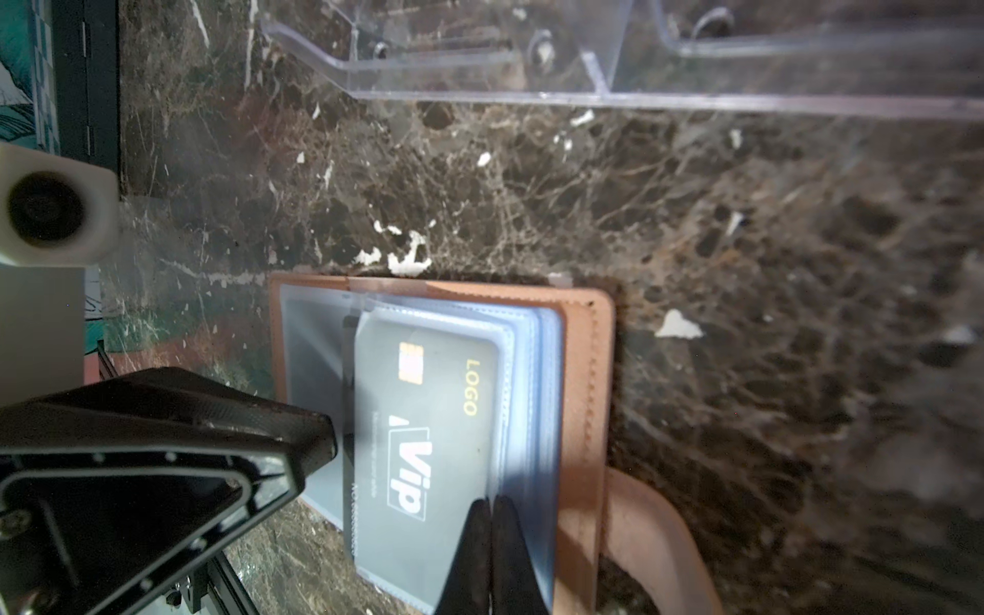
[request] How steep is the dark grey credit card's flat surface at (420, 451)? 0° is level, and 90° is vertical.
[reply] 7 degrees.
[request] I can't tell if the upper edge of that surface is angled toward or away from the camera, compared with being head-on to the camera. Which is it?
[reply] Toward the camera.
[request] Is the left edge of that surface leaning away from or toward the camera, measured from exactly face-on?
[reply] Away from the camera.
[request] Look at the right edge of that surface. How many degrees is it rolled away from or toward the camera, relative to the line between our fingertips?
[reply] Toward the camera by 27 degrees.
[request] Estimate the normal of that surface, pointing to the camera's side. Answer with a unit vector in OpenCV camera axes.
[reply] x=-0.45, y=0.09, z=-0.89
